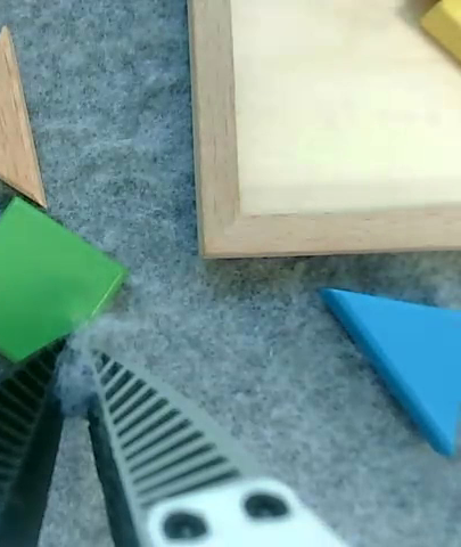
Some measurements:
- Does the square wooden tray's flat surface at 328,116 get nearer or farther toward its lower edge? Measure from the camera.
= Nearer.
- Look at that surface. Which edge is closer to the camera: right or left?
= Left.
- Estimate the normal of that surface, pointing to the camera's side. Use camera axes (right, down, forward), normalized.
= (0.19, -0.10, -0.98)
